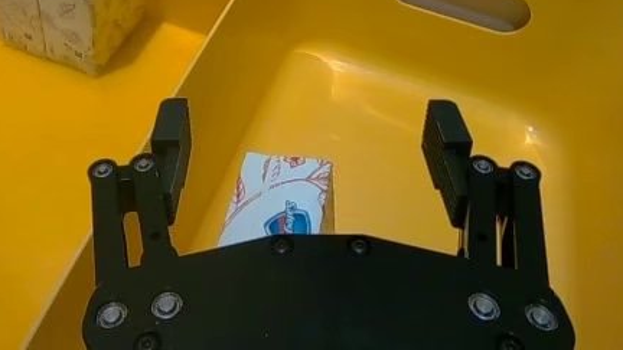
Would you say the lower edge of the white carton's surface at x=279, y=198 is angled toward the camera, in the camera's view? yes
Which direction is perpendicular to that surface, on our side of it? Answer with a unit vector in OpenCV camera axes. [0.04, -0.50, -0.87]
